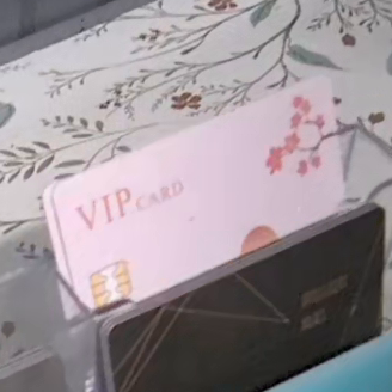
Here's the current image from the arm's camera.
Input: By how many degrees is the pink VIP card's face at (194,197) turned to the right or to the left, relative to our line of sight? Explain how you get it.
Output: Normal (right, down, forward): (0.59, -0.06, -0.80)
Result: 36 degrees right.
